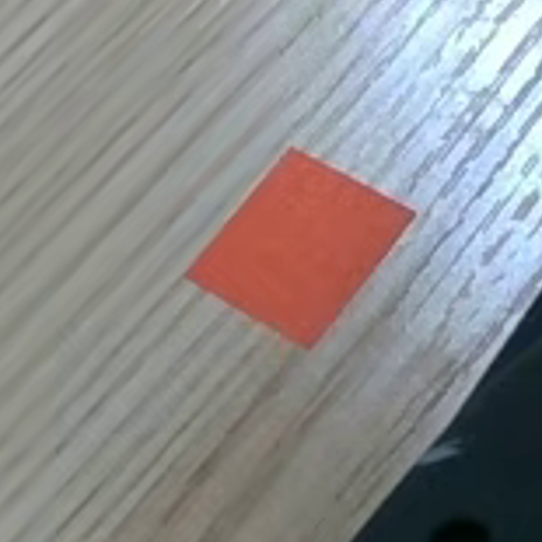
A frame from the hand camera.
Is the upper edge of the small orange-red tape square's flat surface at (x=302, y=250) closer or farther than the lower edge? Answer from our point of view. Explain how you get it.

Normal (right, down, forward): x=-0.37, y=-0.38, z=-0.85
Result: farther

